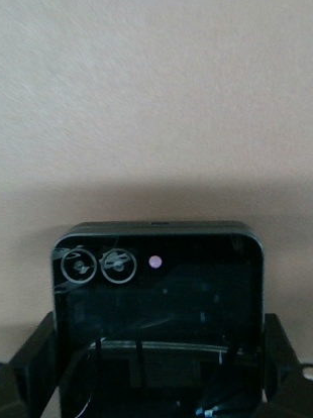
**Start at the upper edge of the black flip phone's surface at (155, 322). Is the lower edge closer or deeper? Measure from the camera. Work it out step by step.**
Normal (right, down, forward): x=-0.04, y=0.13, z=-0.99
Result: Deeper

